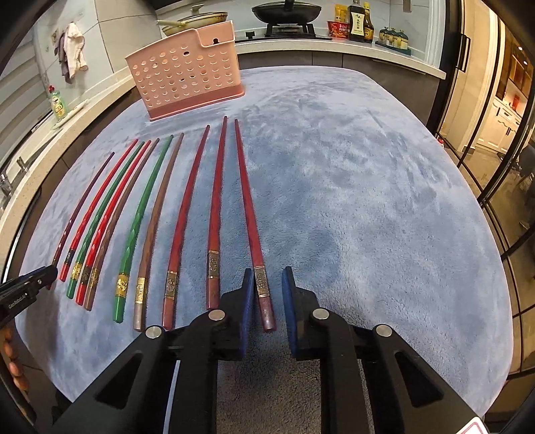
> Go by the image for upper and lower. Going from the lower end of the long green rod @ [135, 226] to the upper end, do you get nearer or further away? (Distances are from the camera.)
further away
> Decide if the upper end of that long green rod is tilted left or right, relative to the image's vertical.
right
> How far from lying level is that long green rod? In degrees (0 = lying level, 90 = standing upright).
0°
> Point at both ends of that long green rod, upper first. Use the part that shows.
[172, 135] and [117, 322]
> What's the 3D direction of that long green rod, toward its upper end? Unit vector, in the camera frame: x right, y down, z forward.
[-0.09, -0.79, 0.61]
